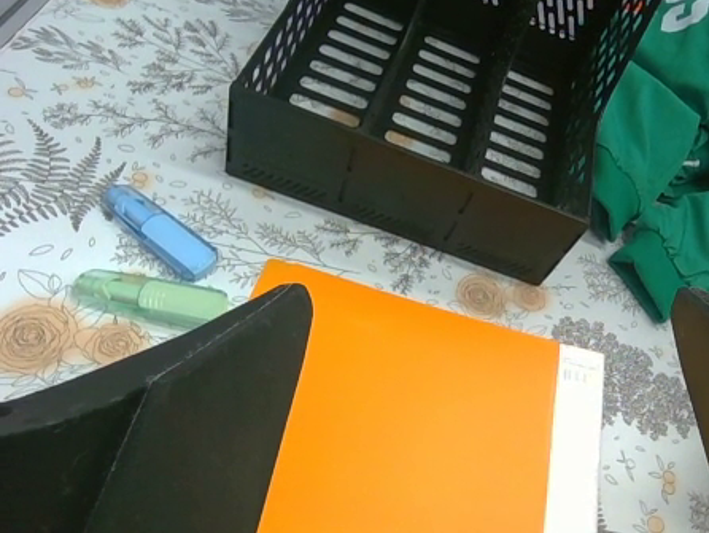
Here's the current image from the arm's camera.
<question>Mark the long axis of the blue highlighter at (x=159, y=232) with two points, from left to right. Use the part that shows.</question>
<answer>(x=108, y=189) and (x=208, y=273)</answer>
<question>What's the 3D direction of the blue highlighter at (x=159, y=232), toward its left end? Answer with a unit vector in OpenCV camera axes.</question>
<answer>(-0.75, -0.61, 0.25)</answer>
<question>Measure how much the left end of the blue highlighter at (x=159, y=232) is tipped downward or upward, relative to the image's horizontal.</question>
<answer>40° up</answer>
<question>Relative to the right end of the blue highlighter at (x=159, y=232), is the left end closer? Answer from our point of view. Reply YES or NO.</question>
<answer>NO</answer>
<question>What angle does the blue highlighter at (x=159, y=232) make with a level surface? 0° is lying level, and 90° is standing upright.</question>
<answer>1°</answer>
